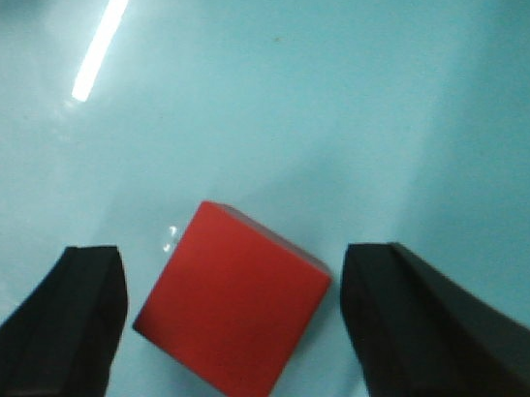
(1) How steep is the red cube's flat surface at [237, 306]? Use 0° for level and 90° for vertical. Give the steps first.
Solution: Normal (right, down, forward): [-0.07, -0.07, -1.00]
Up: [-0.07, -0.04, -1.00]
Result: 1 degree.
